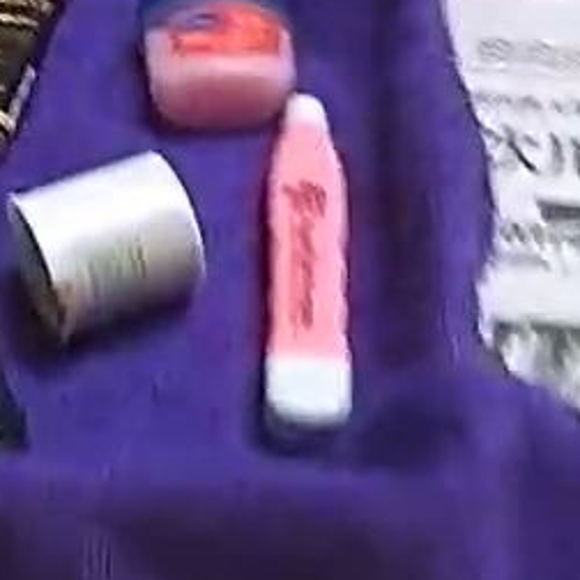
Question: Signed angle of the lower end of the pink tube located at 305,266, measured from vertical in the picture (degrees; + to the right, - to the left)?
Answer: 2

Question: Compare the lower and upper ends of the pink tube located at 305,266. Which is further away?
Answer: the upper end

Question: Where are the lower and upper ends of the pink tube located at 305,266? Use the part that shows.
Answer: 308,433 and 298,99

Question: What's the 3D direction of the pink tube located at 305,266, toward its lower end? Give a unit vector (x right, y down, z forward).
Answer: (0.01, 0.77, -0.64)

